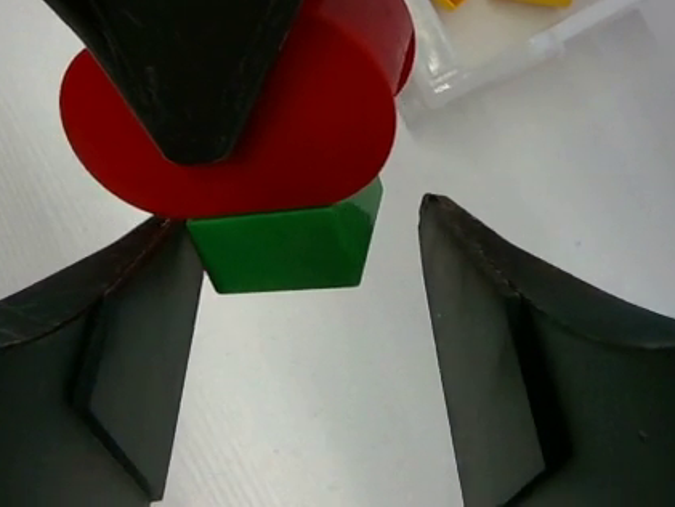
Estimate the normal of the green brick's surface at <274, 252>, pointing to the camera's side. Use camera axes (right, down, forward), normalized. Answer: (-0.12, 0.68, -0.72)
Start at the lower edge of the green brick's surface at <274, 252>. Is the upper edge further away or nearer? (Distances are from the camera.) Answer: Nearer.
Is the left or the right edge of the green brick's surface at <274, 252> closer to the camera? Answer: The right edge.
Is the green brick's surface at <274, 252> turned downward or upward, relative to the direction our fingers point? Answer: Up.
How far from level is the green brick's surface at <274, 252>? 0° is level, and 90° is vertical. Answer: 55 degrees.
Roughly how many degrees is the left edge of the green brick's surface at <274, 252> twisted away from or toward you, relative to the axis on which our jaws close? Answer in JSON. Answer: {"direction": "away", "degrees": 8}
